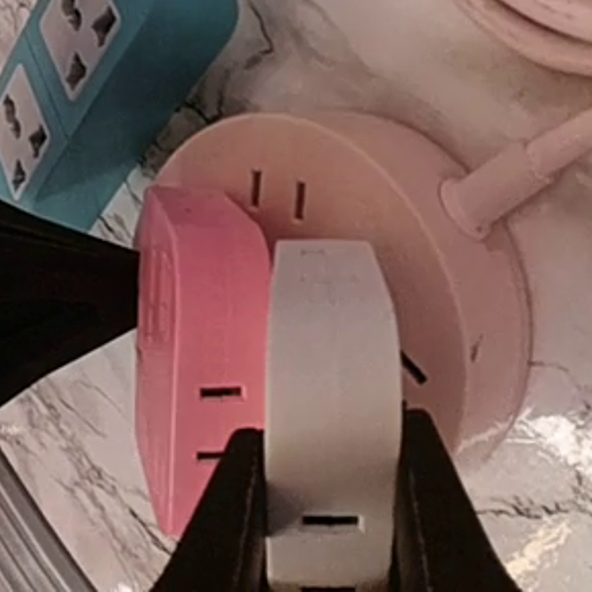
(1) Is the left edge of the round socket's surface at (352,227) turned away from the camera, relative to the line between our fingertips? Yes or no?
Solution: Yes
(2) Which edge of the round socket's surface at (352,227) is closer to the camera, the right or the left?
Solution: The right edge
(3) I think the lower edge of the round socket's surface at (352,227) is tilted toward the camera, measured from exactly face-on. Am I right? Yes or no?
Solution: No
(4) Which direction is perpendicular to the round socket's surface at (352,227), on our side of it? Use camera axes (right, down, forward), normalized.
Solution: (-0.67, 0.21, -0.71)
